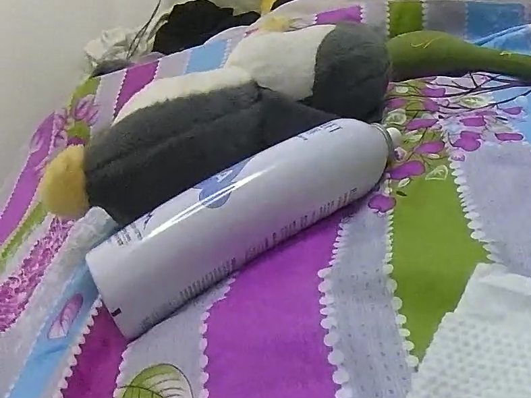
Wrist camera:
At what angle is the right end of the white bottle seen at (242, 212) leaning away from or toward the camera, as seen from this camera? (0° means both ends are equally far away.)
17 deg away from the camera.
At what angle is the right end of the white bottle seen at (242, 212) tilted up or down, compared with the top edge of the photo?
32 deg up.
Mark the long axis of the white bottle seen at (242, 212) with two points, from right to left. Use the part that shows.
(389, 132) and (106, 308)
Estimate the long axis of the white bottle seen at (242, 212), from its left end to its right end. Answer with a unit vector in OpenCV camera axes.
x=0.83, y=-0.45, z=0.32
